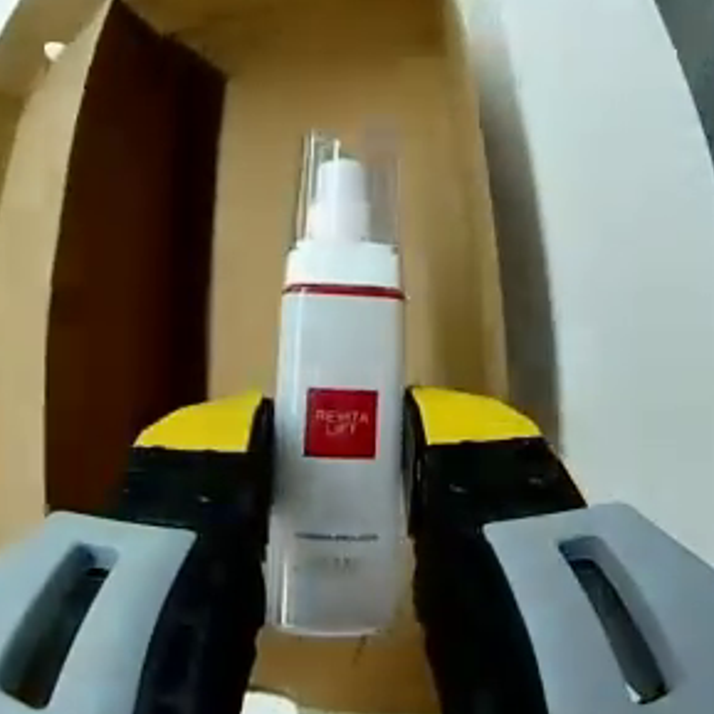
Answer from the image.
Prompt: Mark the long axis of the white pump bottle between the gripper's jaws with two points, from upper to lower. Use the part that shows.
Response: x=350, y=135 and x=327, y=635

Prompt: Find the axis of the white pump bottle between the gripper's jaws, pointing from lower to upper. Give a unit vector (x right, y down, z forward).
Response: x=0.03, y=-0.98, z=0.18

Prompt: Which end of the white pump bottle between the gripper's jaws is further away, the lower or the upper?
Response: the upper end

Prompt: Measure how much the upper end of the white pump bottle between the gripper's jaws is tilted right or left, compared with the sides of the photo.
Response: right by 3°

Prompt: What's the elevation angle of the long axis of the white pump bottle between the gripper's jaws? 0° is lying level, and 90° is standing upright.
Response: 8°

